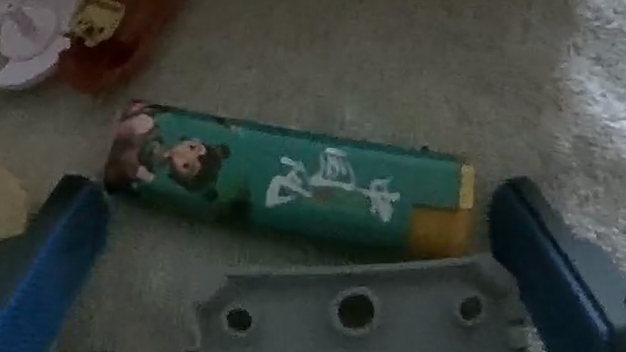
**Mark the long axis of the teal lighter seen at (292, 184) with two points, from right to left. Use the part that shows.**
(475, 213) and (111, 143)

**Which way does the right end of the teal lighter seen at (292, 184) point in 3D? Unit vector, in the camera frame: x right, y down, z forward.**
x=0.98, y=0.18, z=-0.06

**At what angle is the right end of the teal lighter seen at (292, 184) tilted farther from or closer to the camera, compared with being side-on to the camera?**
closer to the camera by 6 deg

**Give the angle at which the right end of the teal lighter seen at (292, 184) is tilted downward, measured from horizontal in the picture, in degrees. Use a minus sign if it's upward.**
11

